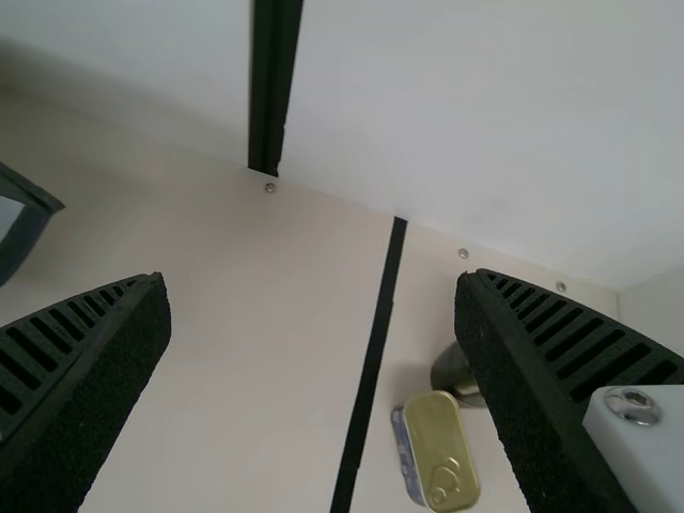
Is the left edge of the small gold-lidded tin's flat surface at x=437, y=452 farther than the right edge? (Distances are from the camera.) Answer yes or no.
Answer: no
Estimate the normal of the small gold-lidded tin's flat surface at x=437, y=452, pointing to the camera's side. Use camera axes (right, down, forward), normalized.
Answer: (0.18, -0.41, -0.89)
